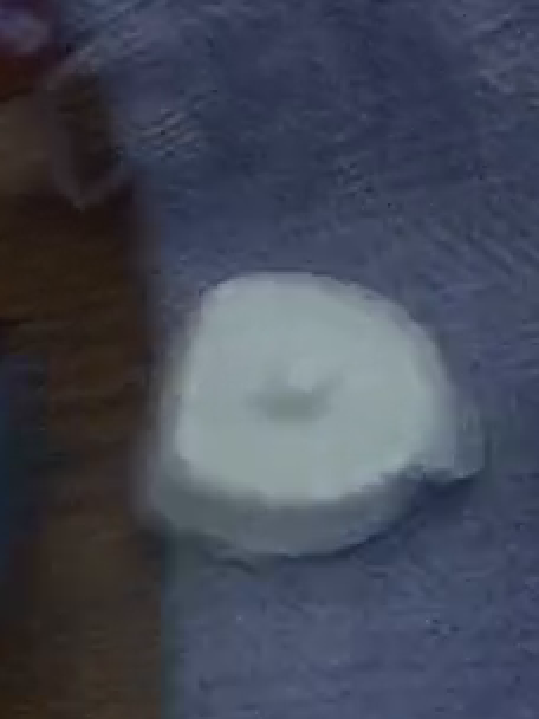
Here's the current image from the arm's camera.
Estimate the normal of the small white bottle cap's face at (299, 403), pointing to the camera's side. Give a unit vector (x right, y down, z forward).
x=0.03, y=-0.55, z=-0.84
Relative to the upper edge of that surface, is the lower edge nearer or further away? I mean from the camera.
nearer
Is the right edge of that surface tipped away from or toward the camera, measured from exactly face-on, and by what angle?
3° away from the camera
